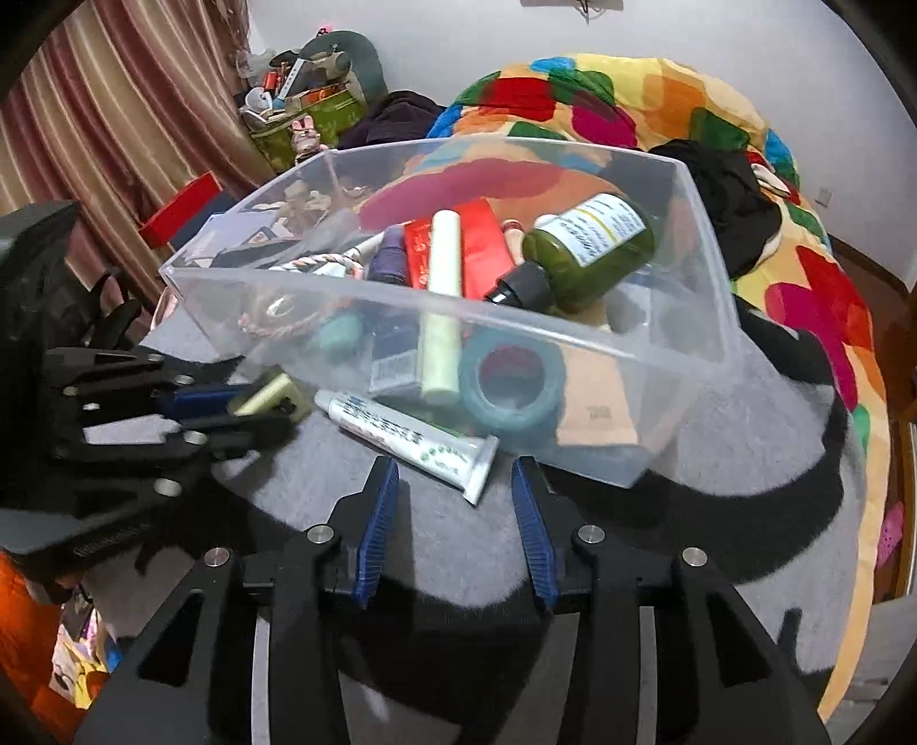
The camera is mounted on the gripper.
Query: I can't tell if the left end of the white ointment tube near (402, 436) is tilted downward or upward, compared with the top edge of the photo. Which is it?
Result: upward
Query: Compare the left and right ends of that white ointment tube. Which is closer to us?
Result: the right end
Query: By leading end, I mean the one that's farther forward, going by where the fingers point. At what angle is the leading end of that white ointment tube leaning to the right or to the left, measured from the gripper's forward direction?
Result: to the left by 62 degrees
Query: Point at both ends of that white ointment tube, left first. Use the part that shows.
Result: (316, 392) and (489, 476)
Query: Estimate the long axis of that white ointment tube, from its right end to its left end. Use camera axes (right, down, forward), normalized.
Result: [-0.87, -0.31, 0.37]
